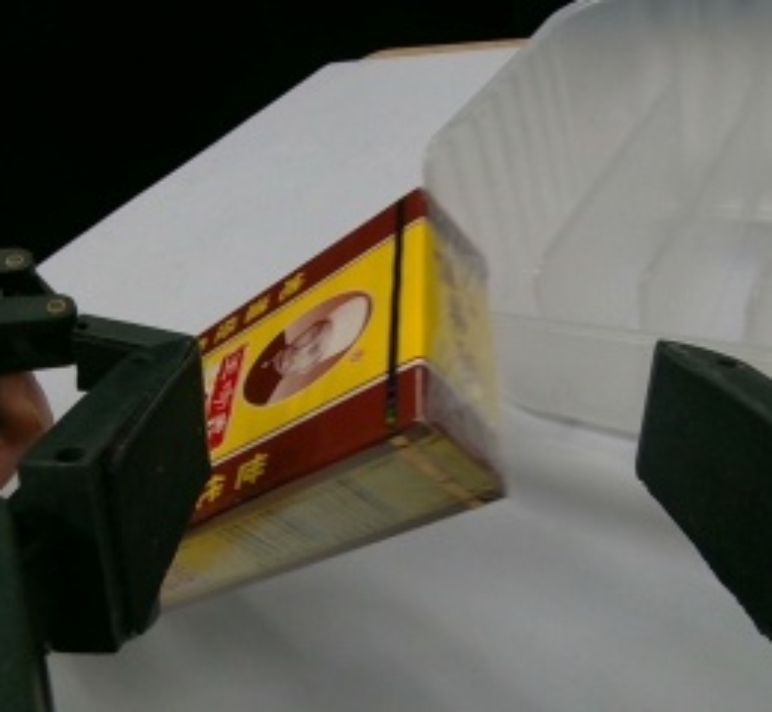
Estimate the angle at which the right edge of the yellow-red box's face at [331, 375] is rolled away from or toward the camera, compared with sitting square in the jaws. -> 41° toward the camera
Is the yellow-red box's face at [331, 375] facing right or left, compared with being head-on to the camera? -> left
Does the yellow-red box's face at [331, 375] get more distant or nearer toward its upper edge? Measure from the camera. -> more distant
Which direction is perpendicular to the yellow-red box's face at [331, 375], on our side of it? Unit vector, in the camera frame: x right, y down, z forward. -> [-0.64, -0.51, -0.58]
